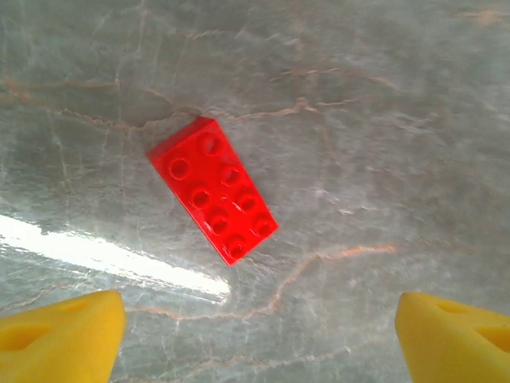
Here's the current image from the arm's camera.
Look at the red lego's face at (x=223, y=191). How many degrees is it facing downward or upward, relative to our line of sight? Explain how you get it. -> Normal (right, down, forward): [0.43, 0.25, -0.87]
Result: downward by 16 degrees
